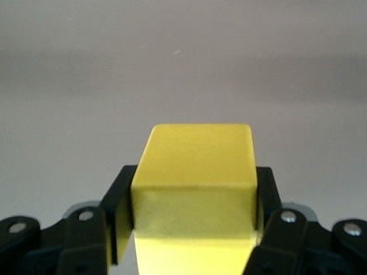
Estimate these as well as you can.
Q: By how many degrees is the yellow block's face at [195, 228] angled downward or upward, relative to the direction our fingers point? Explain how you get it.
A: Normal (right, down, forward): x=-0.12, y=0.46, z=-0.88
Fingers: x=0.10, y=-0.33, z=0.94
Result: 8 degrees downward
